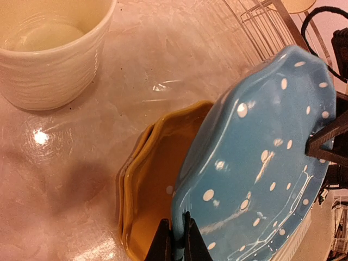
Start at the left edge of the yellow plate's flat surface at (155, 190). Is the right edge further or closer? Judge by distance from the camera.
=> Further
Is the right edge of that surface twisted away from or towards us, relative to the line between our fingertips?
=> Away
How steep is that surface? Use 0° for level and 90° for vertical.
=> 6°
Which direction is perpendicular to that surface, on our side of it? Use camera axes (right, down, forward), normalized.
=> [0.61, -0.14, -0.78]
